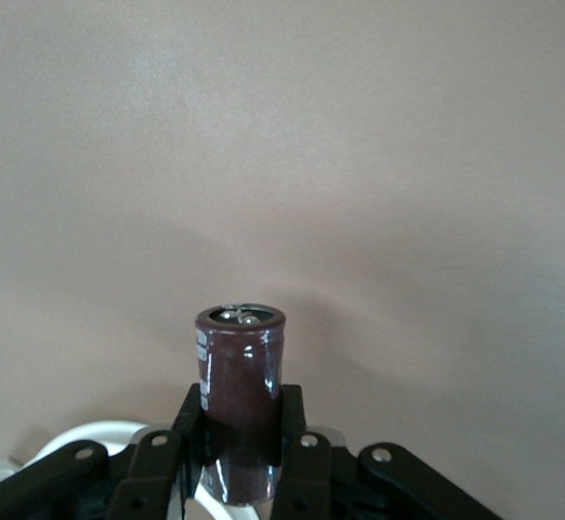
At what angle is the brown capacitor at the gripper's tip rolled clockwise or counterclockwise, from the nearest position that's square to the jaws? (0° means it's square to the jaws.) 1° CW
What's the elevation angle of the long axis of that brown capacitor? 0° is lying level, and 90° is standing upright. 1°
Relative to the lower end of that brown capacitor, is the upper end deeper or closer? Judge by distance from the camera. closer
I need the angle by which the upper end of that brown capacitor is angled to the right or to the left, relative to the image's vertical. 0°
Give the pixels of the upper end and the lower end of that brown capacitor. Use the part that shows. (240, 304) and (242, 503)
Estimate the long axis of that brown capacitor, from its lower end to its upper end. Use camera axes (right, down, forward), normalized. x=0.01, y=-0.99, z=-0.13
